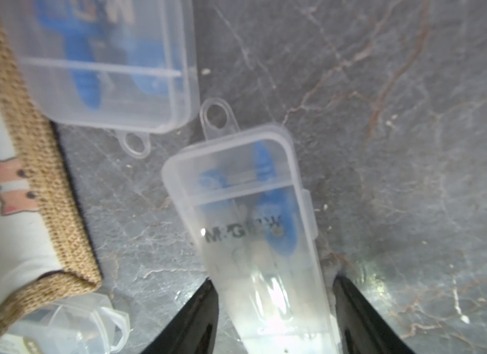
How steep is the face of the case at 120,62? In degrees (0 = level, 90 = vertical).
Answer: 0 deg
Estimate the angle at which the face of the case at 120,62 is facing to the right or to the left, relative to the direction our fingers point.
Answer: left by 4 deg
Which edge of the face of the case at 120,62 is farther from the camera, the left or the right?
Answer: left
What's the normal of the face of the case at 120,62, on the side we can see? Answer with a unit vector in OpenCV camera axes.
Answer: x=-0.23, y=0.41, z=-0.88
